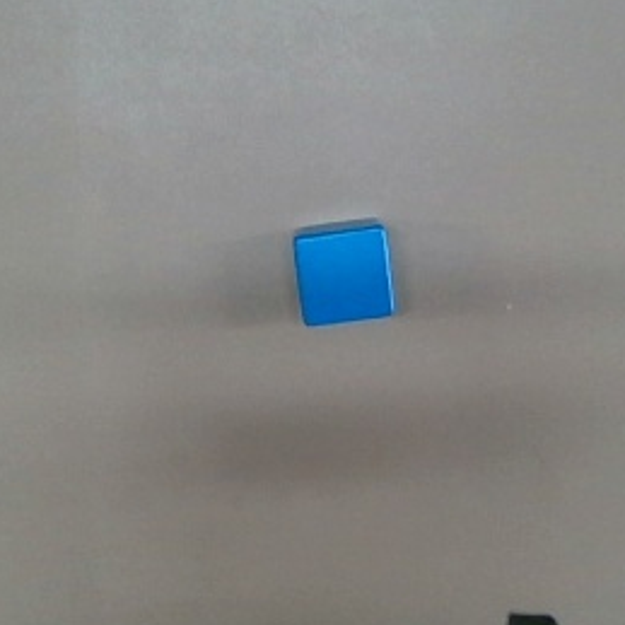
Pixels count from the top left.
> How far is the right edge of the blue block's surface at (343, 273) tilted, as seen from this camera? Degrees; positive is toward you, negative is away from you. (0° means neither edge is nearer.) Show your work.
Normal (right, down, forward): [-0.01, 0.18, -0.98]
Result: -2
